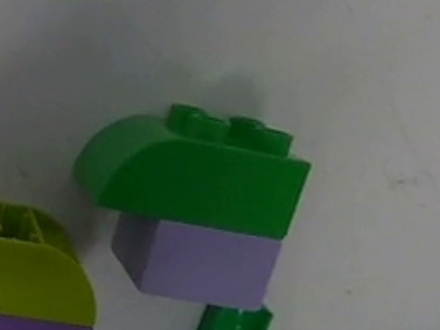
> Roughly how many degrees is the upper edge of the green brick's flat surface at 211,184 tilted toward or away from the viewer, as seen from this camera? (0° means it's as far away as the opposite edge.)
Toward the viewer by 16 degrees
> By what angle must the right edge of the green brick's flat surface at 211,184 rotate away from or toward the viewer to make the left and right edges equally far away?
Turn it toward the viewer by 19 degrees
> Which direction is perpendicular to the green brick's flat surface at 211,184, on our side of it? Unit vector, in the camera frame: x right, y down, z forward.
x=0.32, y=0.24, z=-0.91
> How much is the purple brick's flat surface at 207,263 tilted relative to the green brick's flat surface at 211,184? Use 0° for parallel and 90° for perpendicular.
1 degree
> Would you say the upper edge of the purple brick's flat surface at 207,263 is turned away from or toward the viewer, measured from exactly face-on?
Toward the viewer
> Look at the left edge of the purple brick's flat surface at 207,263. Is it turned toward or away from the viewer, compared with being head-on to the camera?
Toward the viewer
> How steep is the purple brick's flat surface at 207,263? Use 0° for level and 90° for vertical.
1 degree
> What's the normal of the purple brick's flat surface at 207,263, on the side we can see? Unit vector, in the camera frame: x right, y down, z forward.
x=0.32, y=0.25, z=-0.91
